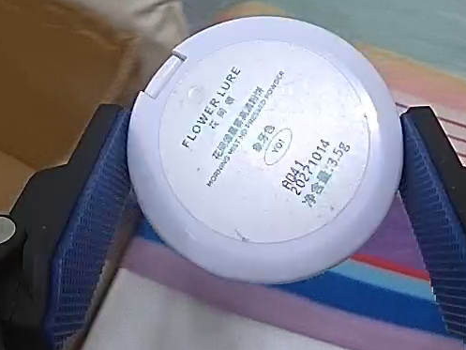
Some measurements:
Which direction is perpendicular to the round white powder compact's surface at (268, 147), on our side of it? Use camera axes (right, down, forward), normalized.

x=-0.07, y=-0.21, z=-0.98

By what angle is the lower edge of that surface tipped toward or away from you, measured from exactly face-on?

Toward by 15 degrees

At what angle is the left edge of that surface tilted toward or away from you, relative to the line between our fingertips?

Away by 2 degrees

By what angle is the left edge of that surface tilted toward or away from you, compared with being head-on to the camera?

0 degrees

